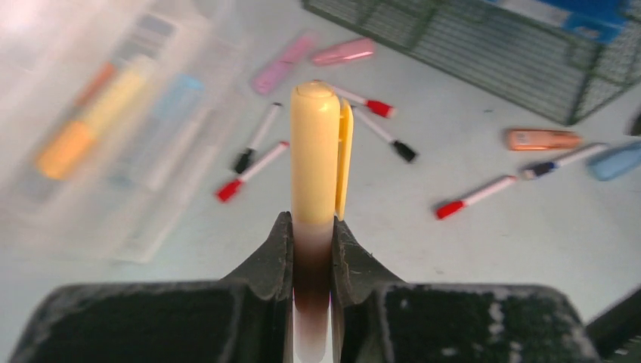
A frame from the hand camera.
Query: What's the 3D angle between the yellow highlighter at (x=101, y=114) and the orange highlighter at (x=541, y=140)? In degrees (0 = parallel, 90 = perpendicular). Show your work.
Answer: Ends: lower (x=45, y=175); upper (x=152, y=59)
Axis, upper to lower (right, down, forward): (-0.41, 0.82, -0.40)
Other ends: right (x=581, y=140); left (x=506, y=140)
Other axis, left to right: (1.00, 0.00, 0.00)
Result: 66 degrees.
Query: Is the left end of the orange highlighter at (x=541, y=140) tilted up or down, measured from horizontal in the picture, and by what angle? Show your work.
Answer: Ends: left (x=506, y=140); right (x=581, y=140)
Result: 0 degrees.
